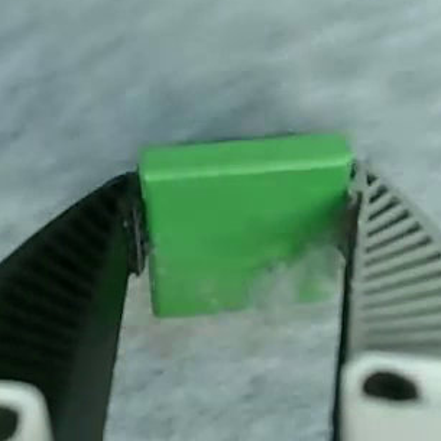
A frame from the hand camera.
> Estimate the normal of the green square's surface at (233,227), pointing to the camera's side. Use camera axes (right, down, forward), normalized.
x=0.08, y=0.71, z=-0.70
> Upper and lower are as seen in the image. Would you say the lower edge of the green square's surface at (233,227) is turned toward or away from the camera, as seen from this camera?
away from the camera
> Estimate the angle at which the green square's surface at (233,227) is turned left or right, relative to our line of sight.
right by 8 degrees
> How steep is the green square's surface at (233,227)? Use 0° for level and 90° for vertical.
4 degrees
